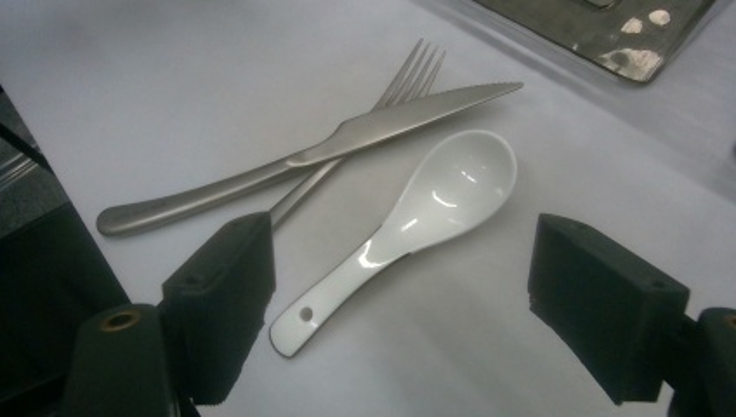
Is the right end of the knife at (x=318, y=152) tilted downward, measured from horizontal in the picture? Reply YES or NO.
NO
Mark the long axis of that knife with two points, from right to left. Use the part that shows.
(x=518, y=73) and (x=103, y=239)
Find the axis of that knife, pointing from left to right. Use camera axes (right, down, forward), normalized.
[0.93, -0.37, 0.02]
